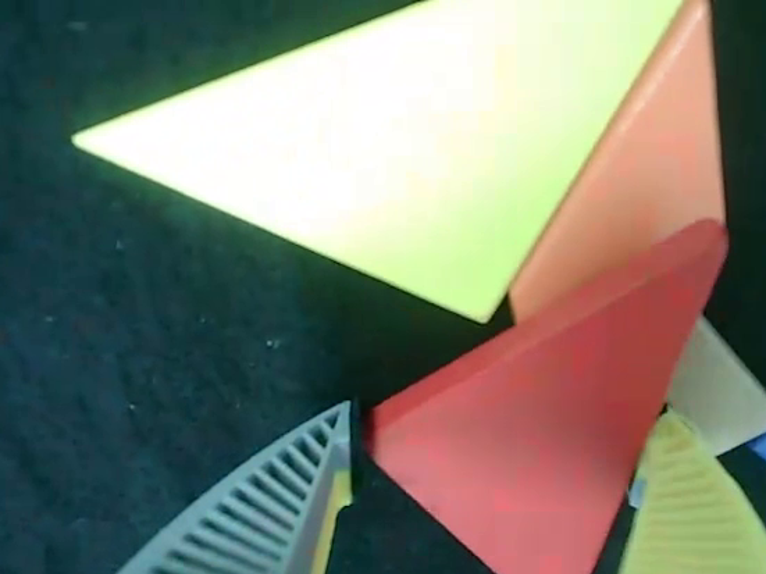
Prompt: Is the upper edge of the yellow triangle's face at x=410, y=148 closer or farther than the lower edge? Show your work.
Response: Normal (right, down, forward): [0.00, 0.35, -0.94]
Result: Closer

